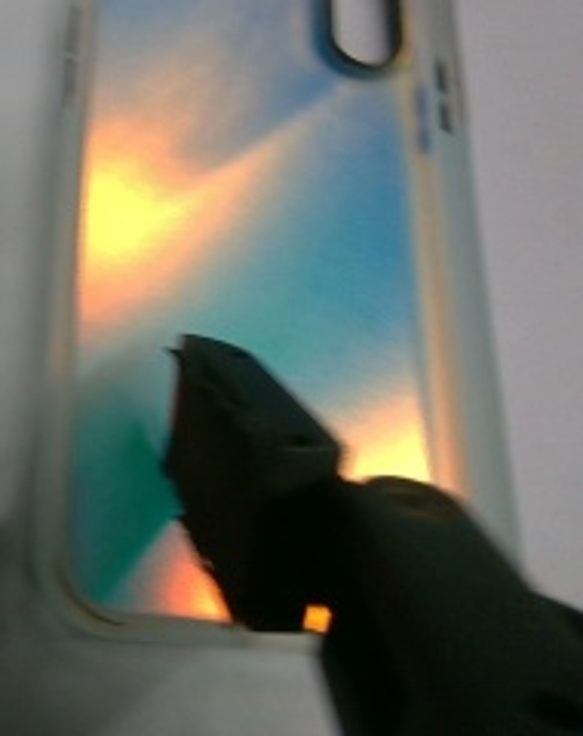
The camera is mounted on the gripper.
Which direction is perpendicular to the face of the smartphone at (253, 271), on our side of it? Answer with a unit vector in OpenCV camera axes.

x=0.42, y=-0.29, z=-0.86

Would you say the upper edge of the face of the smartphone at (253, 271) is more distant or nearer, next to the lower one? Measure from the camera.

more distant

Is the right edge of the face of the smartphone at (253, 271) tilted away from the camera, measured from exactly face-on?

yep

